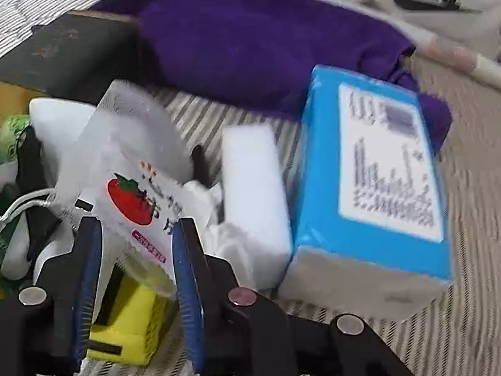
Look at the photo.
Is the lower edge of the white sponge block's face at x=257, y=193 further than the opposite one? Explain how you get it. Normal (right, down, forward): x=0.09, y=-0.57, z=-0.82
Result: No
